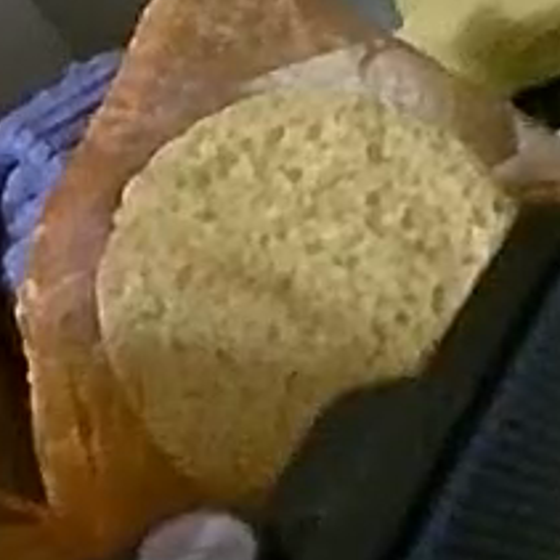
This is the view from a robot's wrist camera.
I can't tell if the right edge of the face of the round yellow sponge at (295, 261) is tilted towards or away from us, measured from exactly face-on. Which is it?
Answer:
Towards us.
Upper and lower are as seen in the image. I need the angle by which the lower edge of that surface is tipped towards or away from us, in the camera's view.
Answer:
Towards us by 25°.
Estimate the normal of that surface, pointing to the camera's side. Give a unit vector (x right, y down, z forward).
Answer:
(-0.22, -0.40, -0.89)
